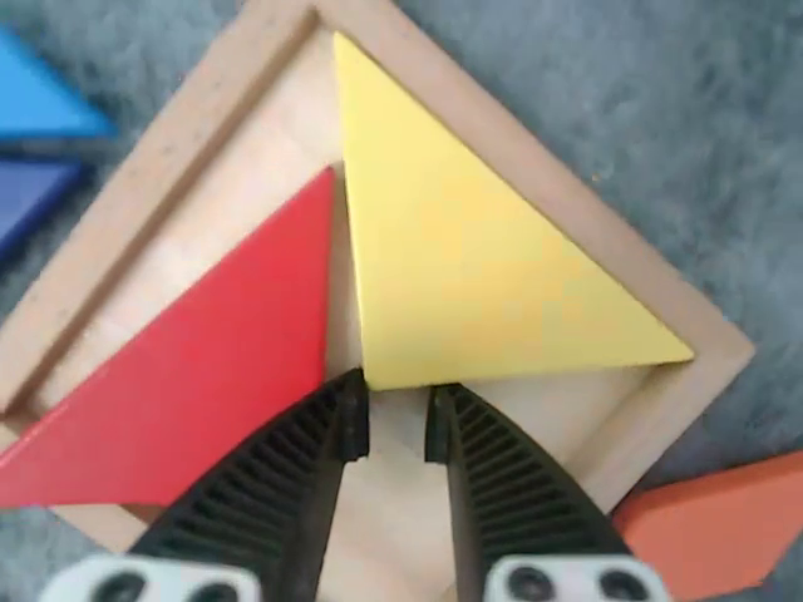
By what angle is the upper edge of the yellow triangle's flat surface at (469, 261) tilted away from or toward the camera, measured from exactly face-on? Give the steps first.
Normal (right, down, forward): [0.01, 0.18, -0.98]
Result: 6° toward

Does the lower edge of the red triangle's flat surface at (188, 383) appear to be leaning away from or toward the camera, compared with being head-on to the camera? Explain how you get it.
Normal (right, down, forward): [0.38, 0.21, -0.90]
Result: Away

